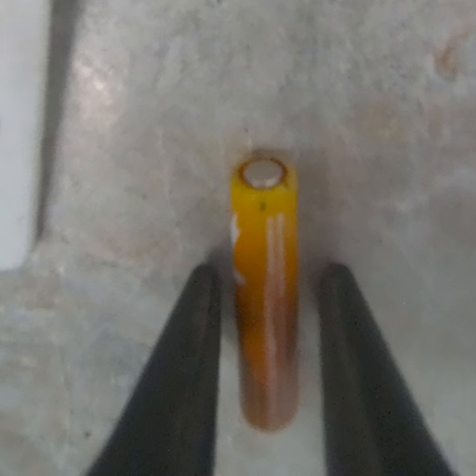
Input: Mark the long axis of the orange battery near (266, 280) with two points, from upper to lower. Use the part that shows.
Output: (263, 155) and (270, 430)
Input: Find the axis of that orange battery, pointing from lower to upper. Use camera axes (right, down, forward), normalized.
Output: (-0.05, -0.83, -0.55)
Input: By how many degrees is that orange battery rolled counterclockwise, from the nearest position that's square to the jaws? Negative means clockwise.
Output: 2
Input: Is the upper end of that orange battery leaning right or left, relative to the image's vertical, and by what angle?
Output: left by 2°
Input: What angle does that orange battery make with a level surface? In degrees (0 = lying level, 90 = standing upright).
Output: 6°
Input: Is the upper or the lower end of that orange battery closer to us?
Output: upper
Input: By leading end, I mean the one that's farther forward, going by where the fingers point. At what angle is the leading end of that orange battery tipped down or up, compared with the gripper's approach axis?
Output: up by 73°
